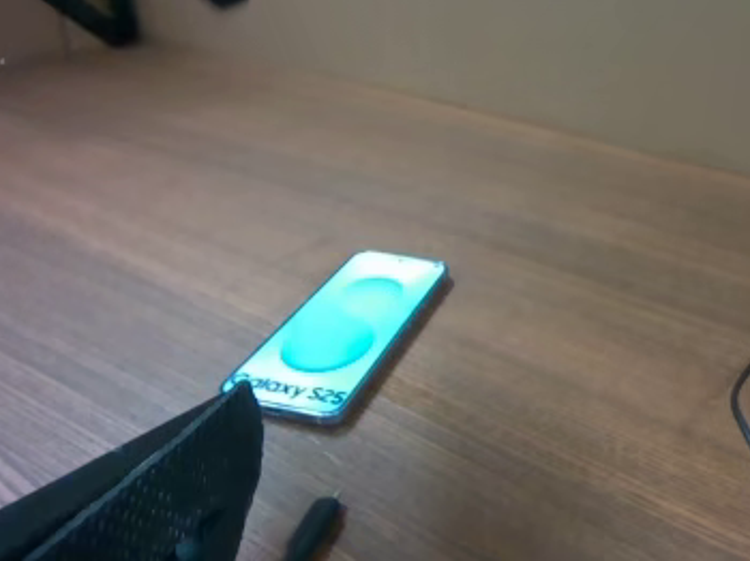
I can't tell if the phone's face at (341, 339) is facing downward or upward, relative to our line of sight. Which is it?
Up
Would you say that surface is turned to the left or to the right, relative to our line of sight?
Left
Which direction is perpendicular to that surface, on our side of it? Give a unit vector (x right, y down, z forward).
[-0.12, -0.84, -0.53]
